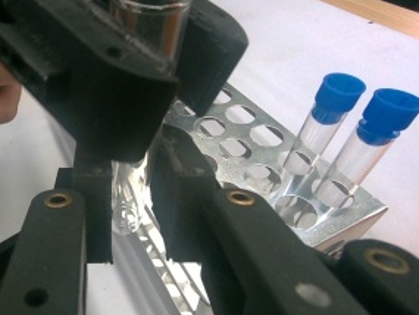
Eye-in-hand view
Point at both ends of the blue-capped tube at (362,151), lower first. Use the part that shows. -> (325,204) and (405,92)
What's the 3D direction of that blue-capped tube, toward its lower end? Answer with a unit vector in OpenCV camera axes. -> [-0.12, 0.67, 0.73]
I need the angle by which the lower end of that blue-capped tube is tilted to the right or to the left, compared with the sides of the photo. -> 36 deg left.
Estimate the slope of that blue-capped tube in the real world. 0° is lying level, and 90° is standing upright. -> 89 deg.
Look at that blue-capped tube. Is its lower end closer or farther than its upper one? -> Farther.
